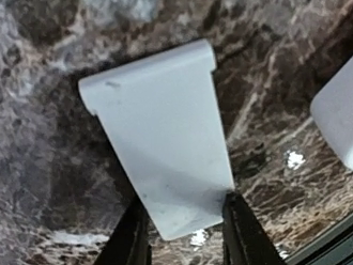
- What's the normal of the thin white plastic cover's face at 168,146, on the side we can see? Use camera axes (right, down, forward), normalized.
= [0.19, 0.65, -0.74]
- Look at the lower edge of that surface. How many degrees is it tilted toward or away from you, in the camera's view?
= 44° away
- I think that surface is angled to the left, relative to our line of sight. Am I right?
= no
